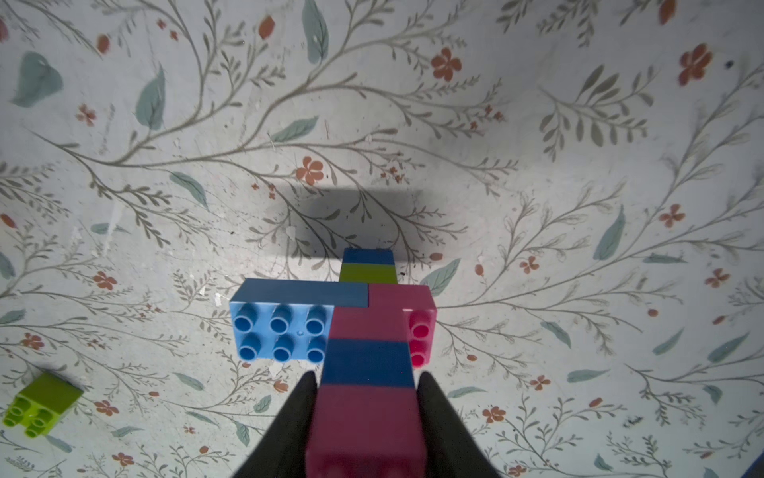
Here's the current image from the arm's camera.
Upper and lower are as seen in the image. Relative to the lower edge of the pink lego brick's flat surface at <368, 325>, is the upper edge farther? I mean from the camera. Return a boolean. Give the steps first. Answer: Normal (right, down, forward): x=0.05, y=-0.94, z=-0.35
Result: True
